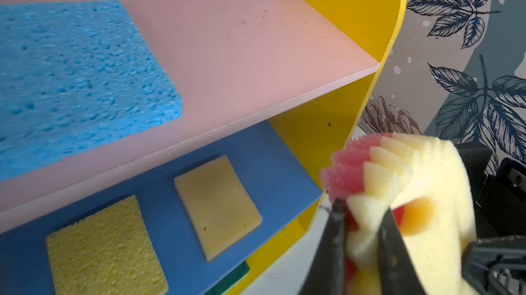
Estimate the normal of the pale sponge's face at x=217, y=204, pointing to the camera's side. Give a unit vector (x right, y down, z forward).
[0.07, -0.59, -0.81]
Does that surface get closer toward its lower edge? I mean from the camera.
yes
